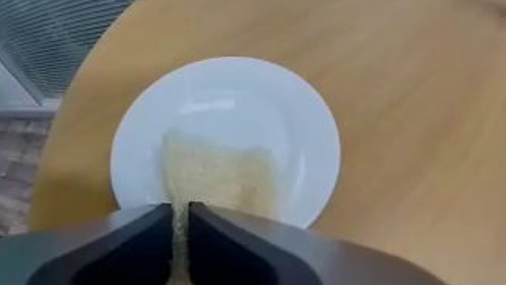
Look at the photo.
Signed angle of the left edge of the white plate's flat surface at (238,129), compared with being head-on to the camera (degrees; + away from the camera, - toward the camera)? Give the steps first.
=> Normal (right, down, forward): (-0.02, -0.49, -0.87)
Result: 5
